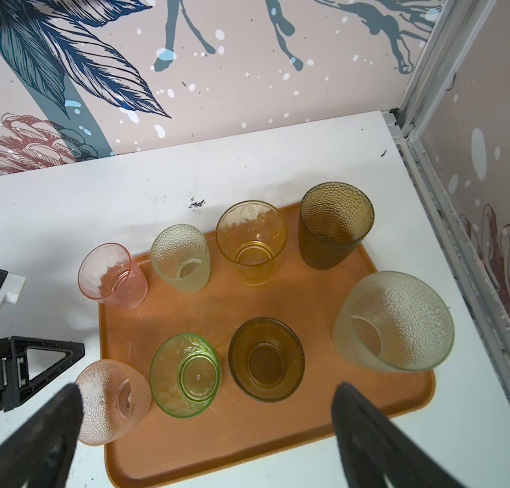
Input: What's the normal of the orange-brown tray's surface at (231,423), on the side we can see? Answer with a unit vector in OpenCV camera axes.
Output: (-0.04, -0.45, -0.89)
